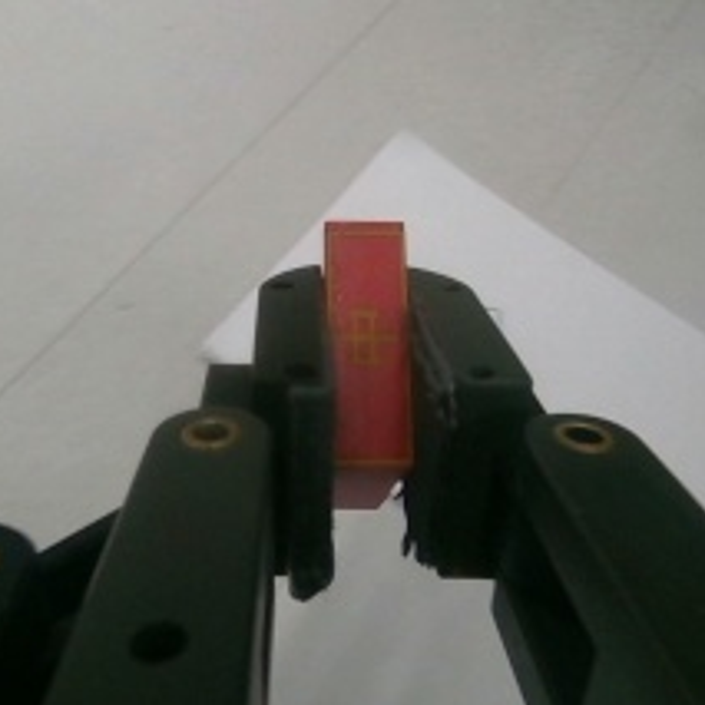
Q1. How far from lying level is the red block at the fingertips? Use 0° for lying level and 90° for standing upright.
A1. 9°

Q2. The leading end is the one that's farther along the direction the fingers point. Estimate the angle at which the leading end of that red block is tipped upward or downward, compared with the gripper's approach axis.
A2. up by 59°

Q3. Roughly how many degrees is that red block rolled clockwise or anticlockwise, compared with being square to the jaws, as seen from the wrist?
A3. anticlockwise by 3°

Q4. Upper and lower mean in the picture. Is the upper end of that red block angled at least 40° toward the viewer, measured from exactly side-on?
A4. nope

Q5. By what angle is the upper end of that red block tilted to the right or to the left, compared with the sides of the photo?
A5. left by 4°

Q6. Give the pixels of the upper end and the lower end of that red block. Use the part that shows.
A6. (360, 221) and (381, 507)

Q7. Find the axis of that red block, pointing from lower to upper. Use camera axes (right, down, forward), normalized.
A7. x=-0.06, y=-0.96, z=0.29

